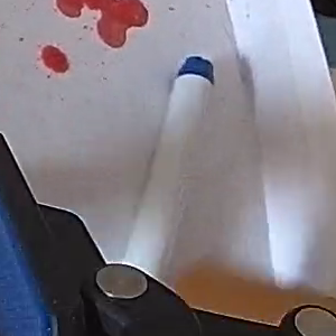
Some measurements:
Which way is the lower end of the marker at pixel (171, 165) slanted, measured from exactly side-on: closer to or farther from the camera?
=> Closer
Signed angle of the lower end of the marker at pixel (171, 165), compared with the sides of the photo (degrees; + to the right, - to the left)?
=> -14
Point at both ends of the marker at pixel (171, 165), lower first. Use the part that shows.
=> (140, 272) and (195, 57)
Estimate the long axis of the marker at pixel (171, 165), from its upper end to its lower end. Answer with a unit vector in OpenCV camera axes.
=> (-0.21, 0.86, -0.47)
